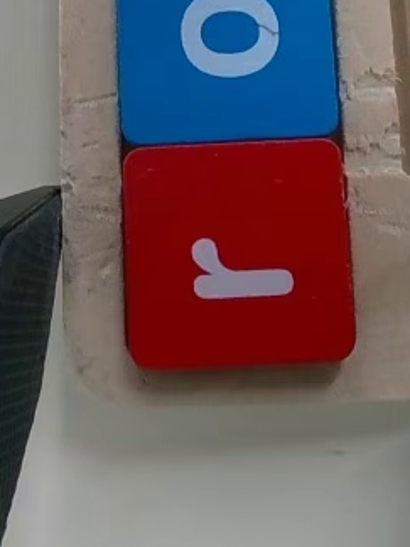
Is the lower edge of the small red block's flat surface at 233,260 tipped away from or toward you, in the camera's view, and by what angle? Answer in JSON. {"direction": "away", "degrees": 1}
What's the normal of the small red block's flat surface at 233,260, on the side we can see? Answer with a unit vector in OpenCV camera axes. x=-0.04, y=0.03, z=-1.00
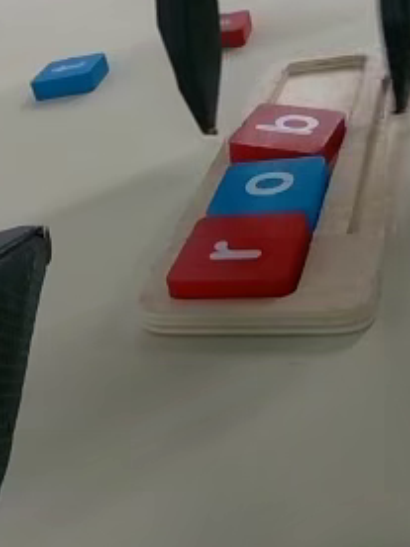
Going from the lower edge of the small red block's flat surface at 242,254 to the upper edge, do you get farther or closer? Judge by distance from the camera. farther
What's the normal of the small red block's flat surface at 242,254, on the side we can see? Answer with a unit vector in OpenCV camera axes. x=-0.23, y=-0.79, z=-0.57
